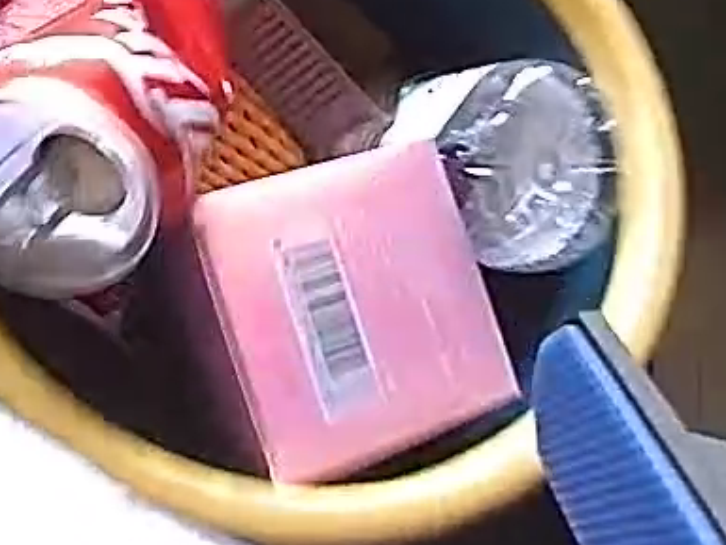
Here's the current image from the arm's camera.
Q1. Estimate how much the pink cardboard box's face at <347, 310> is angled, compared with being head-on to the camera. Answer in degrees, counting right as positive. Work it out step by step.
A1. Normal (right, down, forward): (0.47, -0.18, -0.87)
Result: 27

